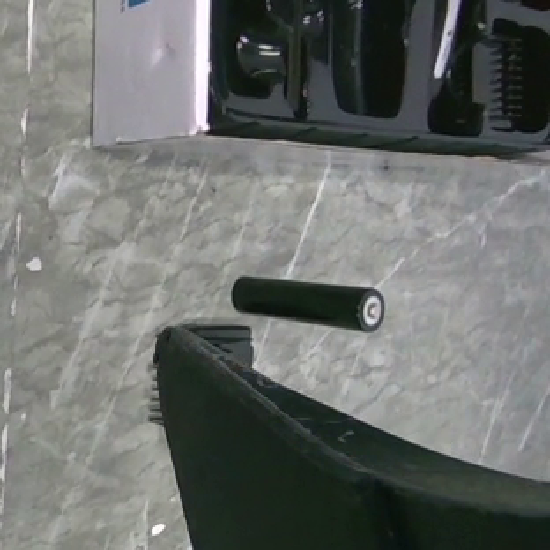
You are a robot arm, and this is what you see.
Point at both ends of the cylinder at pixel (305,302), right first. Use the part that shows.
(384,313) and (231,292)
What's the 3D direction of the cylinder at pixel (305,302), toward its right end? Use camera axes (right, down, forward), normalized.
x=0.75, y=0.08, z=-0.65
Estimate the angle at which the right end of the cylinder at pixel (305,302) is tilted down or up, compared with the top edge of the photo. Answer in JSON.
{"direction": "down", "degrees": 8}
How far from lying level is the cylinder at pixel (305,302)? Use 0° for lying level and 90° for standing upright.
89 degrees
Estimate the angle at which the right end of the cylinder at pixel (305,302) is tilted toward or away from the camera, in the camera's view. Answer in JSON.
{"direction": "toward", "degrees": 39}
